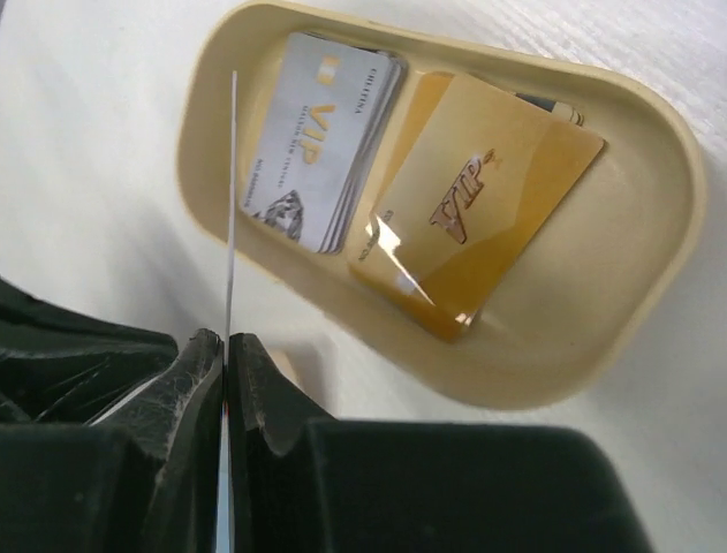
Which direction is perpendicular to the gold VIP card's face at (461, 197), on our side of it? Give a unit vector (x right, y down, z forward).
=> x=-0.50, y=0.13, z=-0.86
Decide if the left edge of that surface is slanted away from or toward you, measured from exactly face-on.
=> Away
